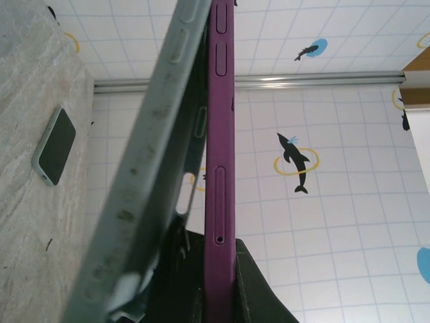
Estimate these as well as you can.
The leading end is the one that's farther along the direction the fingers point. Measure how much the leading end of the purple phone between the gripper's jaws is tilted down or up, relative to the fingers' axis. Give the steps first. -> Ends: upper (x=221, y=0); lower (x=219, y=322)
Axis, lower to upper (right, down, forward): x=0.01, y=-0.97, z=0.24
Fingers: x=0.00, y=-0.46, z=0.89
Result: 49° up
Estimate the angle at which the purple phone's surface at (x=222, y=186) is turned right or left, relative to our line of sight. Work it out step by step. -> Normal (right, down, forward): x=0.08, y=-0.23, z=-0.97
Result: 6° right
